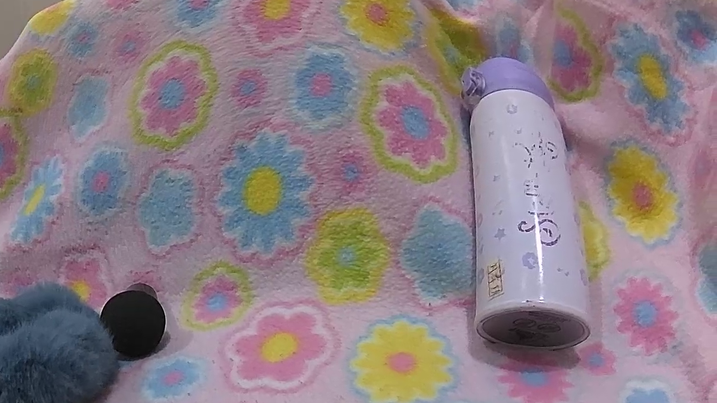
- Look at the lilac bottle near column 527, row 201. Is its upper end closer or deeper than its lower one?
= deeper
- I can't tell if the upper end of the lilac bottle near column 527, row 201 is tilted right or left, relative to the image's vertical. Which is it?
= left
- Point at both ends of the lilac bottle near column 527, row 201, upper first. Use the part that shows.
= column 495, row 58 and column 539, row 348
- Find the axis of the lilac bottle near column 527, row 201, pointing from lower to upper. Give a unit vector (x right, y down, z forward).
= x=0.08, y=-0.81, z=0.58
